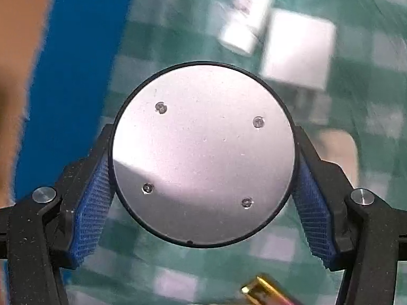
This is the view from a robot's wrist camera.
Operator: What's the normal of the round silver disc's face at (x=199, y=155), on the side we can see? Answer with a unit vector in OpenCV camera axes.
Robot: [-0.03, 0.08, -1.00]
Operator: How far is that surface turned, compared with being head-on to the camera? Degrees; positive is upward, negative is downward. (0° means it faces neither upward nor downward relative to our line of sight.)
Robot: -5
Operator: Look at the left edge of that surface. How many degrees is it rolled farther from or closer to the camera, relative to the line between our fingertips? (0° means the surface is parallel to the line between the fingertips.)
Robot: 2 deg farther from the camera.
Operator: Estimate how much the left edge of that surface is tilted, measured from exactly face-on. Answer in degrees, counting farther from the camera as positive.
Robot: 2
